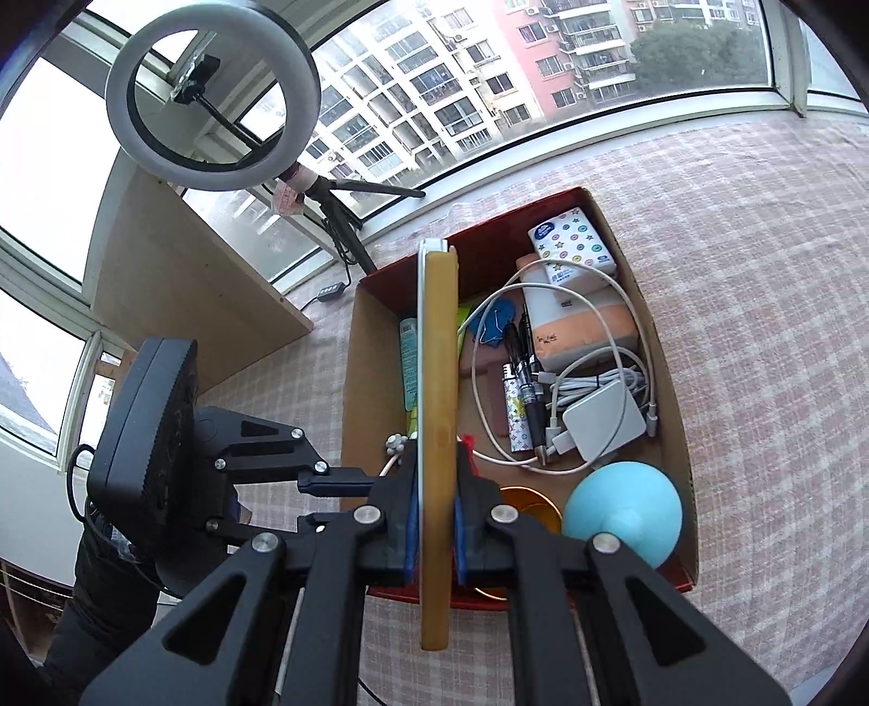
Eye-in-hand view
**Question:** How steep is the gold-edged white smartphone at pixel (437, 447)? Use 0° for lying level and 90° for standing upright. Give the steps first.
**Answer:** Ends: lower (433, 651); upper (440, 238)
Axis, upper to lower (right, down, forward): (-0.02, 1.00, -0.07)
Up: (-0.52, -0.39, -0.76)
Result: 19°

